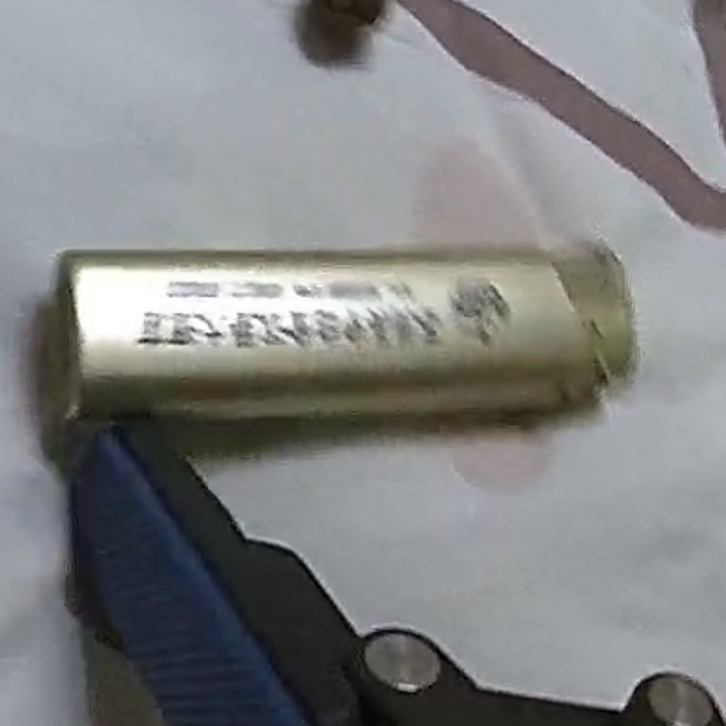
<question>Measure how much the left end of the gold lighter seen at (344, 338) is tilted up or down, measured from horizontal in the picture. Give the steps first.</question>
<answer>Ends: left (48, 338); right (634, 327)
Result: 1° down</answer>
